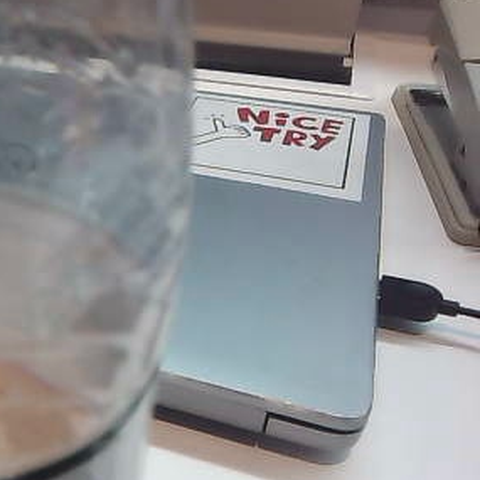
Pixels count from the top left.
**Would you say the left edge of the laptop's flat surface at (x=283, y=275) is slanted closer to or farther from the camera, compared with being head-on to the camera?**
Closer to the camera

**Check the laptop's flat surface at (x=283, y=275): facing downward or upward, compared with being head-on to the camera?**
Upward

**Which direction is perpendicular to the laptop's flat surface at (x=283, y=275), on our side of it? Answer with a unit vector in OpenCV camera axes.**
x=0.16, y=-0.83, z=-0.53

